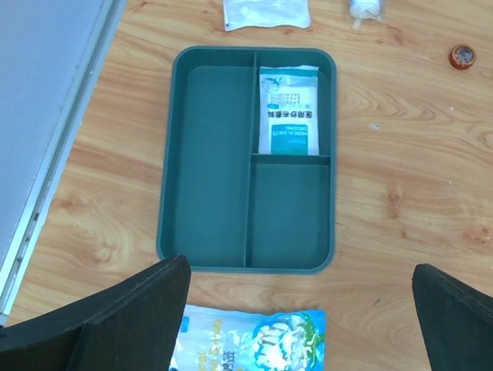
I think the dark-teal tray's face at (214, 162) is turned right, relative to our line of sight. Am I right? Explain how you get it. Normal (right, down, forward): (-0.14, -0.25, -0.96)
Result: no
